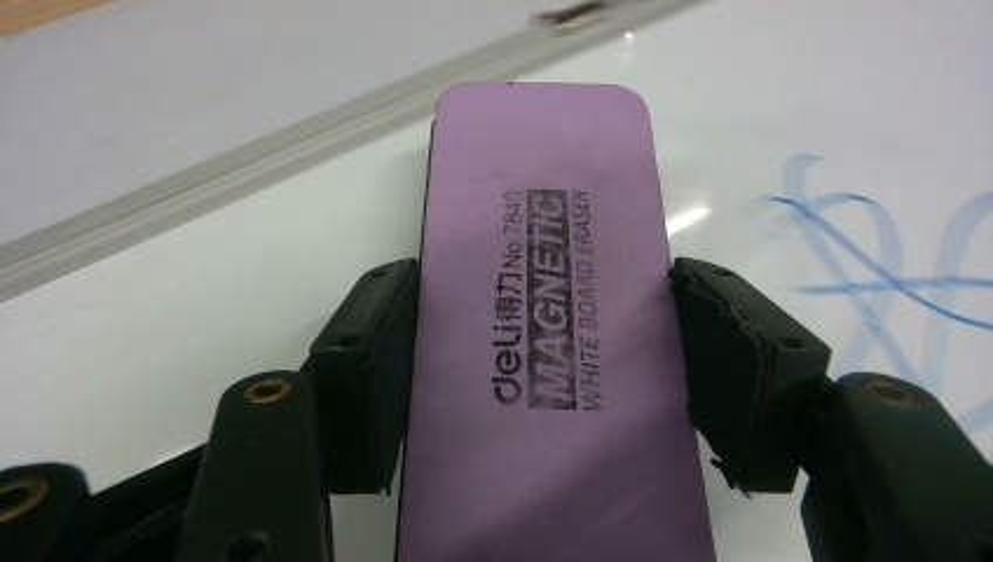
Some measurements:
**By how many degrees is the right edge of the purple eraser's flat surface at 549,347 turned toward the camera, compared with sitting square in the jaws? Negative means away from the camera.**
-1

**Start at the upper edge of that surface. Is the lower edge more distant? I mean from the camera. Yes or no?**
no

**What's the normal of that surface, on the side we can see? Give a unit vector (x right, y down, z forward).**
(0.03, -0.40, -0.92)

